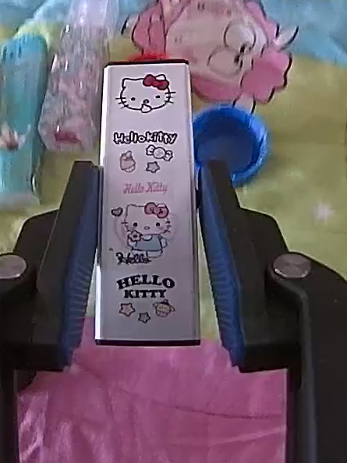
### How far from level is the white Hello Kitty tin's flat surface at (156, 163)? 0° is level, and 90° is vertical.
4 degrees

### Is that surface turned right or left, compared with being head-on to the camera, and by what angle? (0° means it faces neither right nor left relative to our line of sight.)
left by 3 degrees

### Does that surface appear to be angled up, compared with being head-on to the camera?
yes

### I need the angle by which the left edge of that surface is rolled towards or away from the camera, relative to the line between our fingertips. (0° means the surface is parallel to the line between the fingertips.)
away from the camera by 4 degrees

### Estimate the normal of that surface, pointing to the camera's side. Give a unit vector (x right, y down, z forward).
x=-0.02, y=-0.25, z=-0.97

